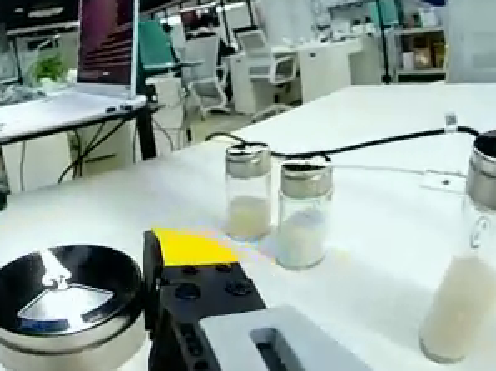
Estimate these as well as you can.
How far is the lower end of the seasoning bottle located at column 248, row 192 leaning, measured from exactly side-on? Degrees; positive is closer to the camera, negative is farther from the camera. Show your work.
Ends: lower column 247, row 239; upper column 246, row 144
Axis, upper to lower (right, down, forward): [0.05, 0.91, 0.41]
Result: -26
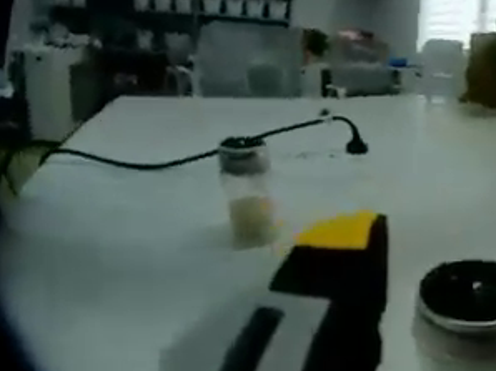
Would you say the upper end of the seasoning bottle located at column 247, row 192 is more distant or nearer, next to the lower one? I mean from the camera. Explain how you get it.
Ends: upper column 242, row 137; lower column 257, row 246
Axis, lower to upper (right, down, forward): [-0.08, -0.93, -0.36]
Result: Nearer.
